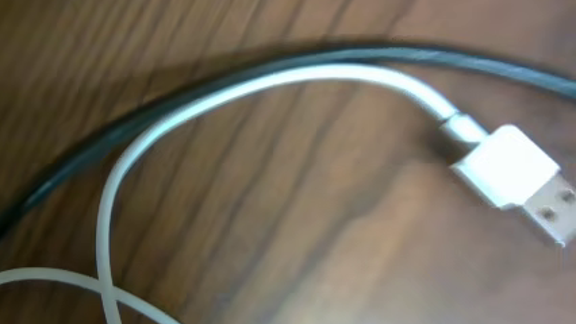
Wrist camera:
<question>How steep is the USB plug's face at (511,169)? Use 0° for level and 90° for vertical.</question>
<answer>2°.</answer>
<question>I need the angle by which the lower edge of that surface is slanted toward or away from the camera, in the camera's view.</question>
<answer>4° toward.</answer>
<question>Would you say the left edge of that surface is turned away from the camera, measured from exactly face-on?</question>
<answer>No.</answer>
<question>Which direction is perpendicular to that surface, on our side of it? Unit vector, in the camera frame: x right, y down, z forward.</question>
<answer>[0.23, -0.09, -0.97]</answer>
